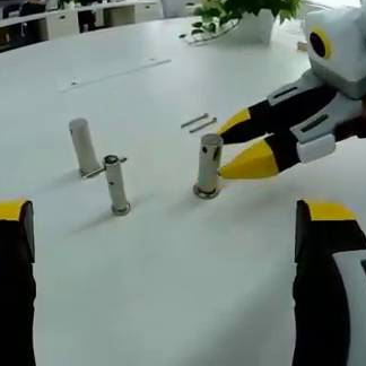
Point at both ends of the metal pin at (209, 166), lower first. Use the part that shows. (206, 198) and (211, 133)
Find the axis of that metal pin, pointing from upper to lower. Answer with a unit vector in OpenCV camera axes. (0.00, 0.70, 0.71)
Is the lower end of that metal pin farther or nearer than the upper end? Farther.
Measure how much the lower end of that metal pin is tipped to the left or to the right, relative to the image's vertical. Left by 5 degrees.
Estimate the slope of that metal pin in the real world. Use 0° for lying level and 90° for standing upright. 88 degrees.
